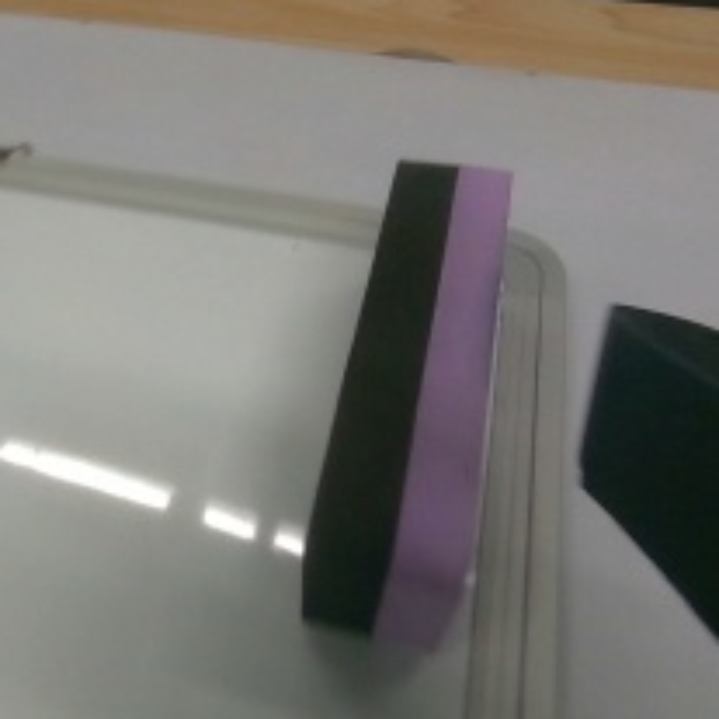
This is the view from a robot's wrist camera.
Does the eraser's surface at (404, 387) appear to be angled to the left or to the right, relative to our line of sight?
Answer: right
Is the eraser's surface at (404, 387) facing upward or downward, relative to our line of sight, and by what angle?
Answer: up by 34 deg
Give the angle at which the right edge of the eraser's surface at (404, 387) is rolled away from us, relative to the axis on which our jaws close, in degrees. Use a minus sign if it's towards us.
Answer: -5
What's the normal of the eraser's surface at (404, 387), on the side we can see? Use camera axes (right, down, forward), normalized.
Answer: [0.09, -0.58, -0.81]
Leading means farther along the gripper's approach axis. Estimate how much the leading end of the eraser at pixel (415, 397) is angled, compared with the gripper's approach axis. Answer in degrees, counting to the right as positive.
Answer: 24
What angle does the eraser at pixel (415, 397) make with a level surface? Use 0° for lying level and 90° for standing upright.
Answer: 3 deg
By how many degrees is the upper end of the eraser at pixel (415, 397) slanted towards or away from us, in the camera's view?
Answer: away by 37 deg
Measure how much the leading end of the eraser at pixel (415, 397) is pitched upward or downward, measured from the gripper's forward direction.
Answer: up by 34 deg
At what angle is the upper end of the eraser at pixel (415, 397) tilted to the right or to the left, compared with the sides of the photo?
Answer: right by 12 deg
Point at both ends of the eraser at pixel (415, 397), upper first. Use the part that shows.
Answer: (464, 166) and (363, 636)
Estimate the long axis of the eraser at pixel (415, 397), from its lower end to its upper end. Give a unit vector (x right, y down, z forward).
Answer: [0.22, -0.79, 0.58]
